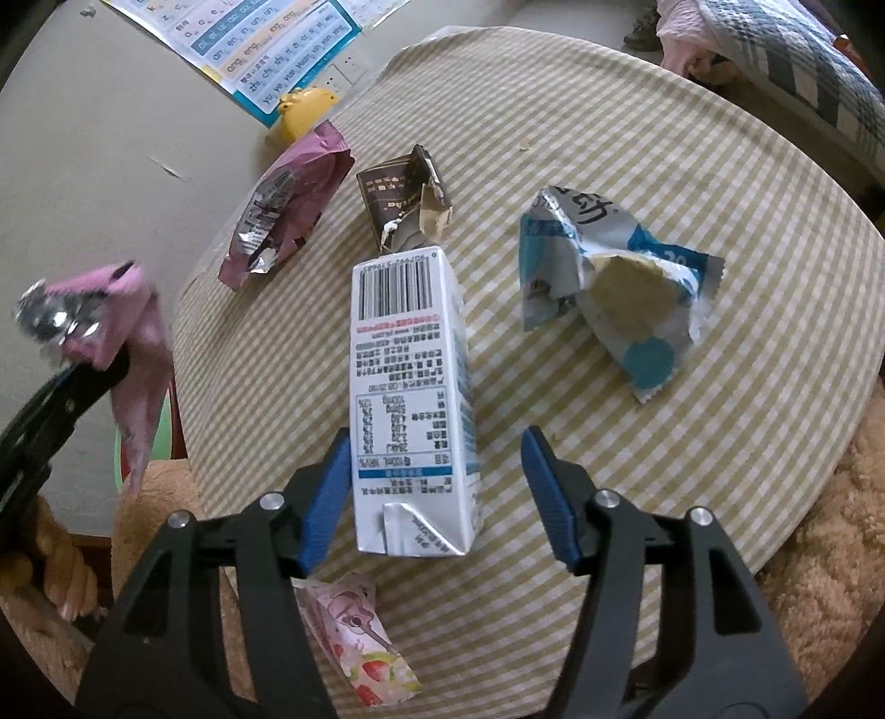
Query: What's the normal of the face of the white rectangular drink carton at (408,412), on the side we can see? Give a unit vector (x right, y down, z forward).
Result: [-0.24, -0.25, -0.94]
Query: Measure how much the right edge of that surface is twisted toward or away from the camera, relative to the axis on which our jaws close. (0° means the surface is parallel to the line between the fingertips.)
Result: Toward the camera by 15 degrees.
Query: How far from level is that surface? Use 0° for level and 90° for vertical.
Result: 10 degrees.
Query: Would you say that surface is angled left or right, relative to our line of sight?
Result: Left.
